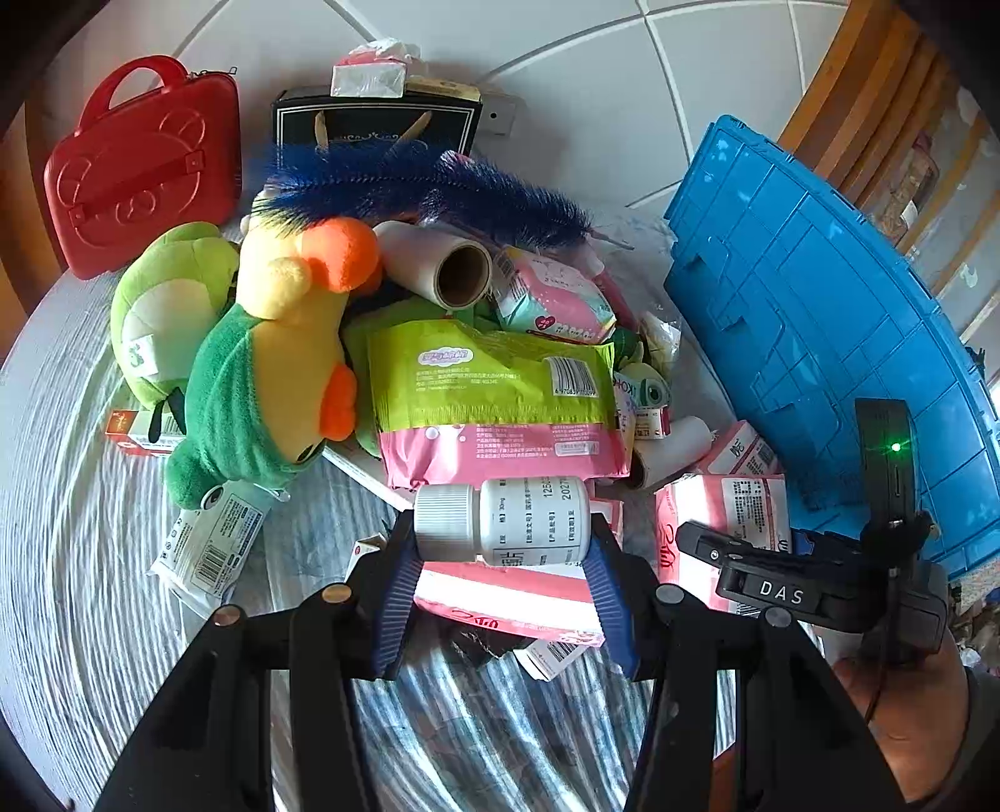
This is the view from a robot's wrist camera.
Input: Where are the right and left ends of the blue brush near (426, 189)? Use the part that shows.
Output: (588, 232) and (259, 174)
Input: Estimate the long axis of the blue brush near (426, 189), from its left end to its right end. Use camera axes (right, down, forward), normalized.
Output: x=0.62, y=-0.24, z=0.75
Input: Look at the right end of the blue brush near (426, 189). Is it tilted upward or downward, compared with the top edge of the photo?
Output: downward
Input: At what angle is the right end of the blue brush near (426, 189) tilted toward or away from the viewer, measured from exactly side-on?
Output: away from the viewer by 48 degrees
